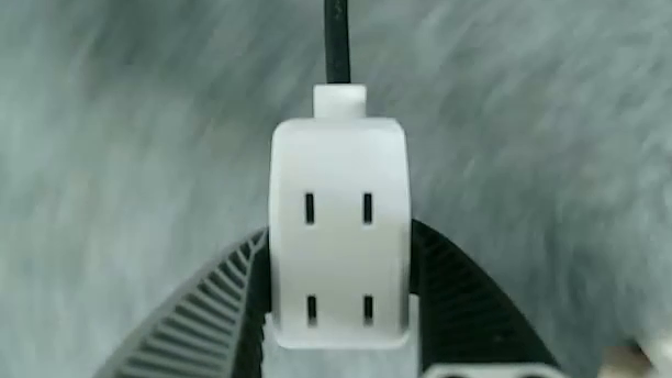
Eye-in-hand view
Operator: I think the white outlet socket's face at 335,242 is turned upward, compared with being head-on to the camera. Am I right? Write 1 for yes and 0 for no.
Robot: 0
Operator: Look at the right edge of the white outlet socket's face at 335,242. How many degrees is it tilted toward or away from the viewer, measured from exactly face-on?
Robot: toward by 5 degrees
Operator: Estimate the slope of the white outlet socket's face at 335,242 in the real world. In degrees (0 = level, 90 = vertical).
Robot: 12 degrees
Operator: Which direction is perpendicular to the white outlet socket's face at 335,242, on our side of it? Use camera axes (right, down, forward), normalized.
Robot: x=-0.08, y=0.19, z=-0.98
